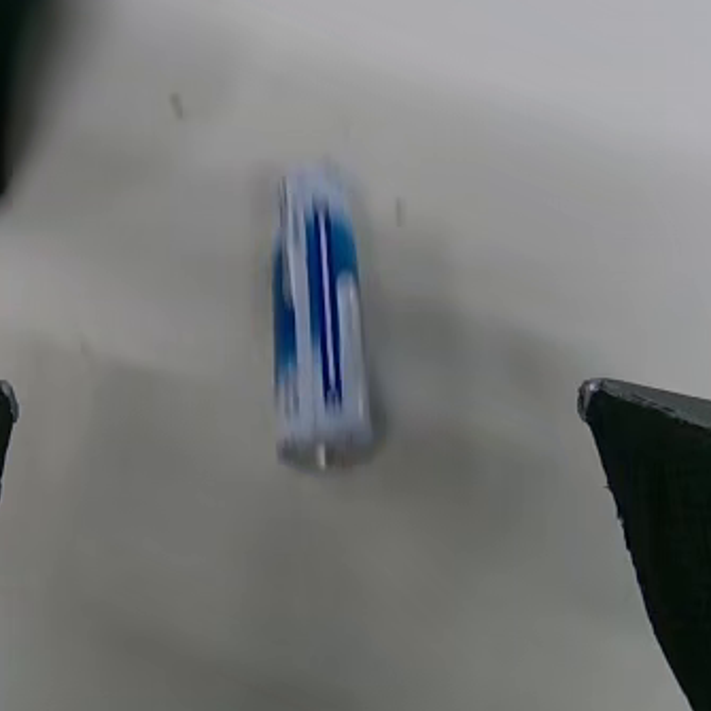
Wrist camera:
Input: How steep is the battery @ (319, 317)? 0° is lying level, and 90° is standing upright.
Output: 7°
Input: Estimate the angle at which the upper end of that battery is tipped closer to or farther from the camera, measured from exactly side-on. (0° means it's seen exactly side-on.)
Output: 24° farther from the camera
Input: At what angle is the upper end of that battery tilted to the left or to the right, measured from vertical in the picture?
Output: 3° to the left
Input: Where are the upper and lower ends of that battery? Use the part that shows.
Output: (311, 165) and (327, 468)
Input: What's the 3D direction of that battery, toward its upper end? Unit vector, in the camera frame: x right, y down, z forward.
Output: (-0.06, -0.93, 0.36)
